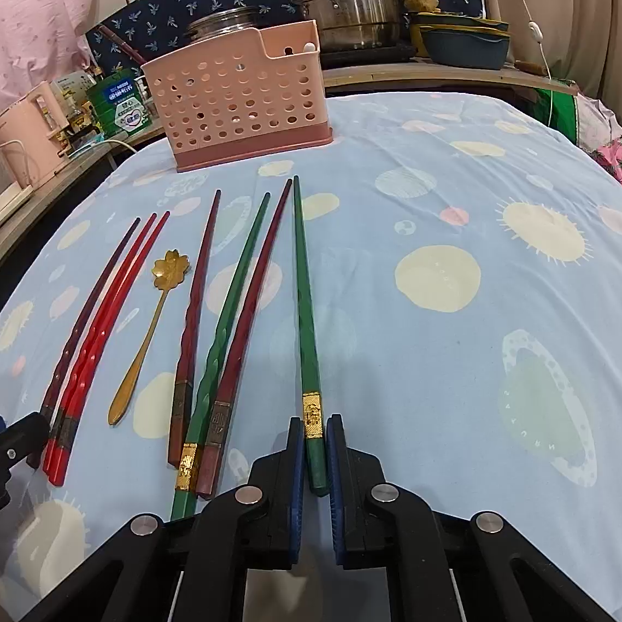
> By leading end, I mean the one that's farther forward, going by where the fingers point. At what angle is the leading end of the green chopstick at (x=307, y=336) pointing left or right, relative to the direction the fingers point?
Left by 5 degrees.
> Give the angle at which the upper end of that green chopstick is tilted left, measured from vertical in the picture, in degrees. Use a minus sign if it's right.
4
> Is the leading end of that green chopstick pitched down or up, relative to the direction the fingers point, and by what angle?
Up by 37 degrees.
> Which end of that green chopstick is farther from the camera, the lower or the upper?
Upper.
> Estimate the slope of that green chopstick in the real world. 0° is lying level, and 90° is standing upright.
1 degree.
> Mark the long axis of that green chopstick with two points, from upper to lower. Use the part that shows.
(x=295, y=176) and (x=319, y=496)
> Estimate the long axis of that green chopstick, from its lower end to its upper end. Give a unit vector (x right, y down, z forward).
x=-0.06, y=-0.71, z=0.70
